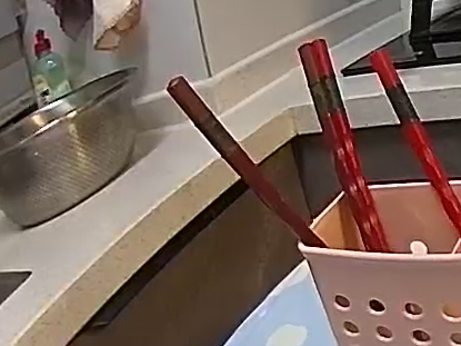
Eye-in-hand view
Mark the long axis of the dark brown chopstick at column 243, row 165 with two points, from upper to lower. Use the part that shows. column 171, row 79 and column 320, row 249
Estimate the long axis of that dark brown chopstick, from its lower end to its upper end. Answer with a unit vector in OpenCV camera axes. x=-0.67, y=-0.68, z=-0.30
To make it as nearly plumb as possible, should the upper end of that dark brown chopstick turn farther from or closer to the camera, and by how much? Turn it 3 deg farther from the camera
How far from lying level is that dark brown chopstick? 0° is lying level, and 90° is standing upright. 66 deg
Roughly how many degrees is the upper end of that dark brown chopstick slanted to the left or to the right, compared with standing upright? 24 deg left
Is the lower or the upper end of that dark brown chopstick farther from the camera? Lower
